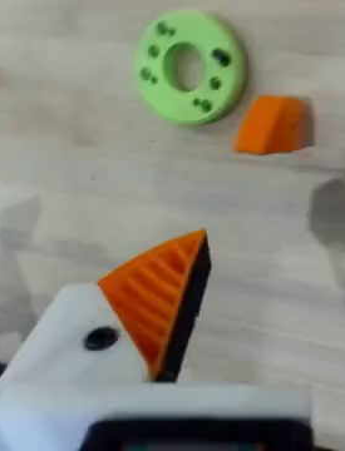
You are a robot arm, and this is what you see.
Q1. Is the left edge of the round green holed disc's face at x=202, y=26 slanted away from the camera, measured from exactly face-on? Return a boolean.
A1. true

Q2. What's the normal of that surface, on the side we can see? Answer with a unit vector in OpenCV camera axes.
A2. x=-0.49, y=0.18, z=-0.85

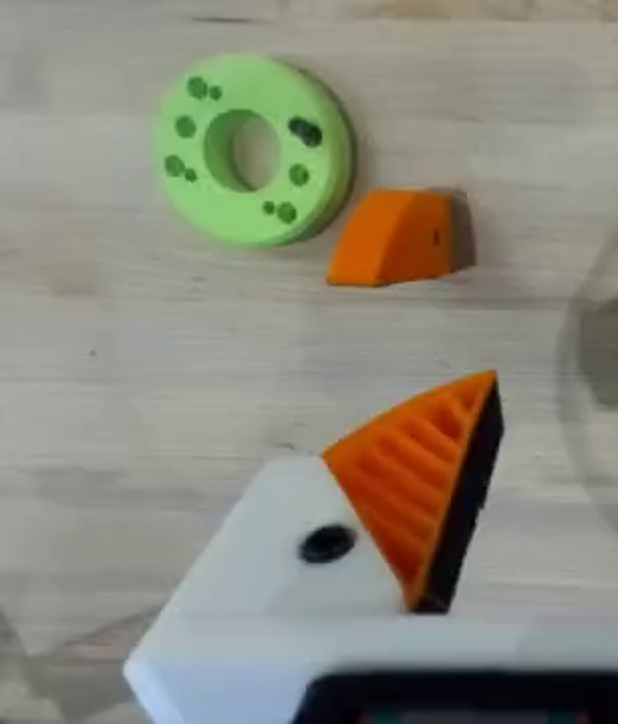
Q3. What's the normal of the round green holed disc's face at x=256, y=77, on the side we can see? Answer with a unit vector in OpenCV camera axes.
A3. x=-0.46, y=0.17, z=-0.87

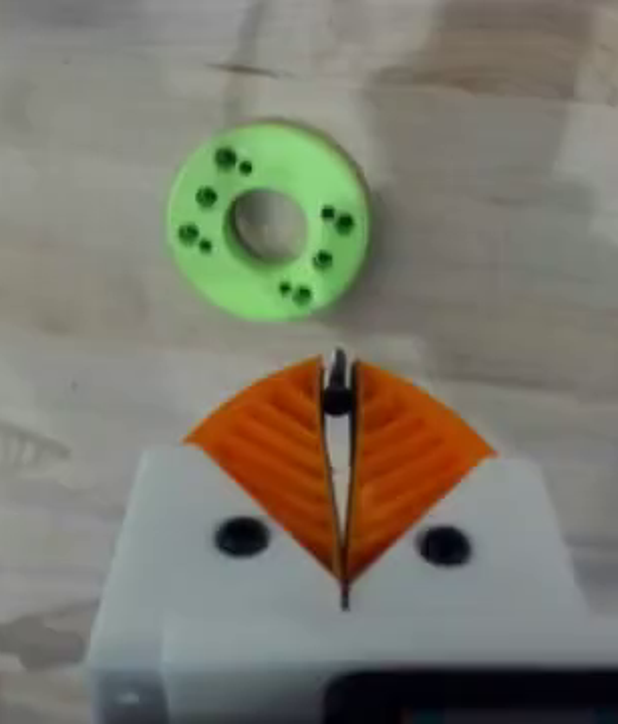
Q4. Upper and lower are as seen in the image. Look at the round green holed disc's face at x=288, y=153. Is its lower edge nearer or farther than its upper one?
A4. farther

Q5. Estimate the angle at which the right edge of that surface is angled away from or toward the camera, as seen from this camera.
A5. 7 degrees toward

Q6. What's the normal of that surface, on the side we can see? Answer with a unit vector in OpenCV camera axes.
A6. x=-0.09, y=0.41, z=-0.91

